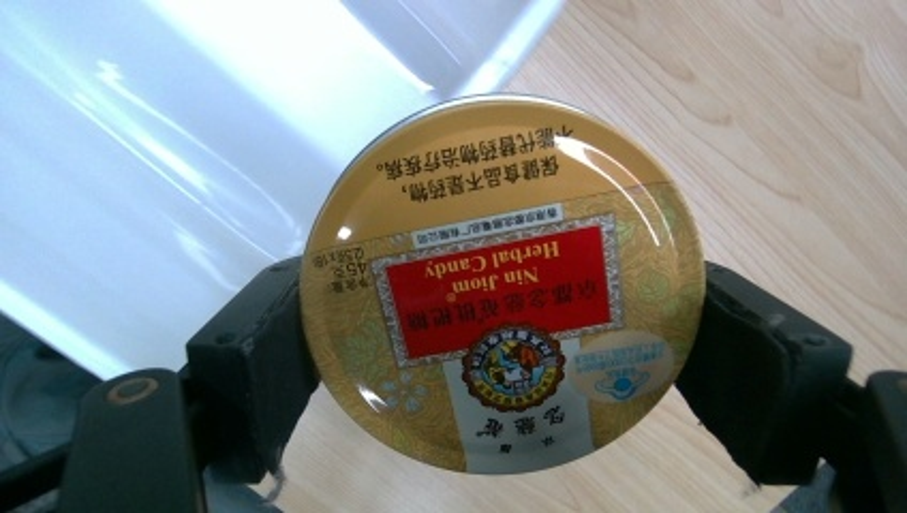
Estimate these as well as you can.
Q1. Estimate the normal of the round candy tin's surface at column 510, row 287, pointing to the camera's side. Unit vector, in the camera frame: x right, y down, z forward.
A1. x=0.01, y=0.25, z=-0.97

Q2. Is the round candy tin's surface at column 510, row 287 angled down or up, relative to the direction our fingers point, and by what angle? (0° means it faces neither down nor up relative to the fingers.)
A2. up by 4 degrees

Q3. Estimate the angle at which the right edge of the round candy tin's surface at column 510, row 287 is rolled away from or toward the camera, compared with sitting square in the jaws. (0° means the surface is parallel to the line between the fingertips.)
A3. 0 degrees

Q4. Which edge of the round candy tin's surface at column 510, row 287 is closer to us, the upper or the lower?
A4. upper

